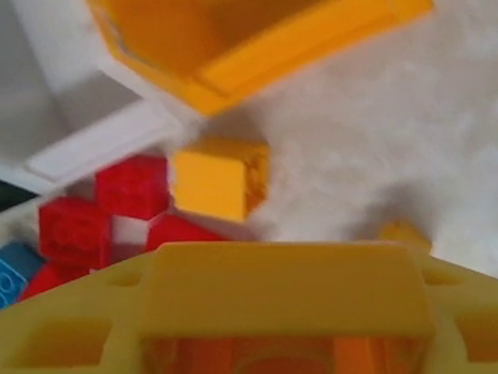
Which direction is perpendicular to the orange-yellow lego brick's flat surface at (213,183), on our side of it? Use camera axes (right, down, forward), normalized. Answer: [-0.40, 0.32, -0.86]
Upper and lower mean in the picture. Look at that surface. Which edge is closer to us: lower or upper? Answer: The upper edge
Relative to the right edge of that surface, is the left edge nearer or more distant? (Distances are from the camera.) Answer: More distant
